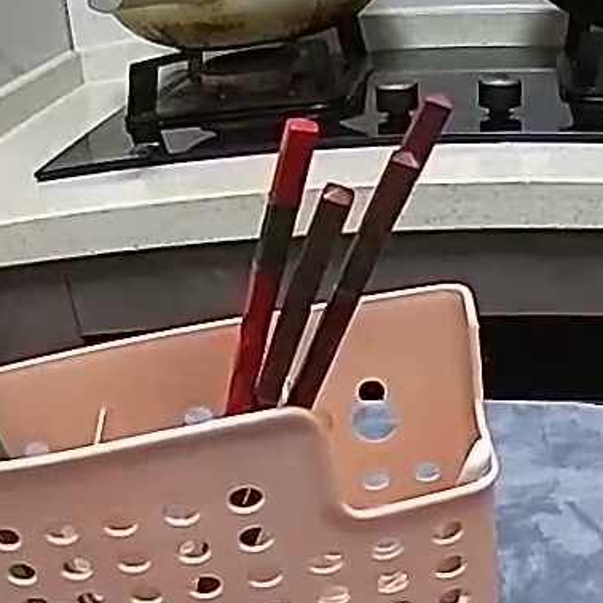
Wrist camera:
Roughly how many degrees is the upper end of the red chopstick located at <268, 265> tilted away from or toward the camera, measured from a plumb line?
11 degrees toward.
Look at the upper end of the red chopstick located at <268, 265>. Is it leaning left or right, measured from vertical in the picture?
Right.
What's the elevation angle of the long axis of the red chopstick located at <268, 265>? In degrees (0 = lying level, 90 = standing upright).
68 degrees.
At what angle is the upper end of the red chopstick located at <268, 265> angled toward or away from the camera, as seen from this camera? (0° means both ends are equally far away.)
31 degrees toward.
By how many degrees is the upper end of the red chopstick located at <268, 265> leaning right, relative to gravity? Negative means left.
19
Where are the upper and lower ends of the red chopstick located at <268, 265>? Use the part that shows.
<304, 118> and <238, 414>
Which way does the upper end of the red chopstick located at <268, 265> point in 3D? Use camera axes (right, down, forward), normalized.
[0.19, -0.83, -0.52]
